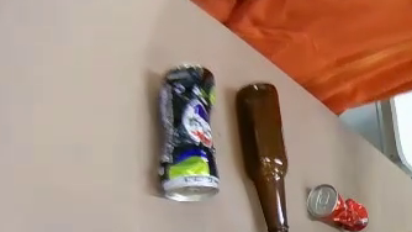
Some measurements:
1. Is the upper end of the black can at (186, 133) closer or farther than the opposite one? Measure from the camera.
farther
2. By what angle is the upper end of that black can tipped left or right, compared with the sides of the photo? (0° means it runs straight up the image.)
0 degrees
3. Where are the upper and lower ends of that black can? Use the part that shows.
(187, 65) and (188, 201)
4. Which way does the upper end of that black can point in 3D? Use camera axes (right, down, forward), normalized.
(-0.03, -0.92, 0.40)
